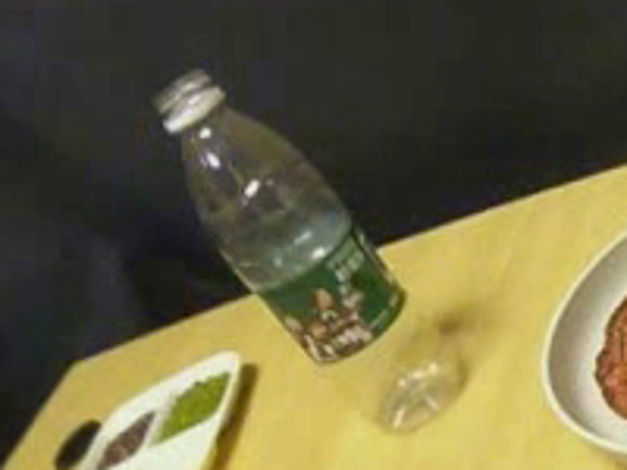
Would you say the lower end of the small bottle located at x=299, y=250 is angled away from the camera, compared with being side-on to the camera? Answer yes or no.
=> yes
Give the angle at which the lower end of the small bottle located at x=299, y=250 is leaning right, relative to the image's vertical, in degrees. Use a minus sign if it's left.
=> 38
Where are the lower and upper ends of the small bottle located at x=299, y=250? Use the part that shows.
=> x=435, y=415 and x=175, y=81
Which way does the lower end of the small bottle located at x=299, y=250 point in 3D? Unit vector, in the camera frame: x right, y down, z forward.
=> [0.57, 0.80, 0.21]
